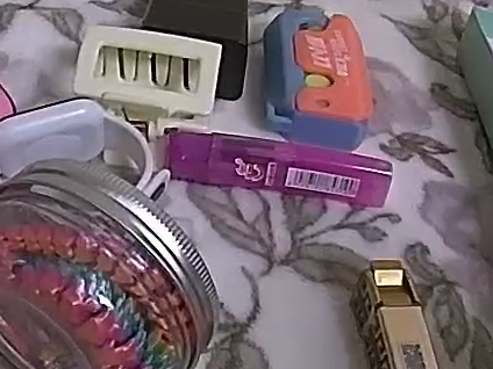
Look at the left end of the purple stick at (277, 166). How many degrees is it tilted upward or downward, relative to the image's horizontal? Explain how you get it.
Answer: Ends: left (162, 151); right (390, 188)
Result: Upward by 9°.
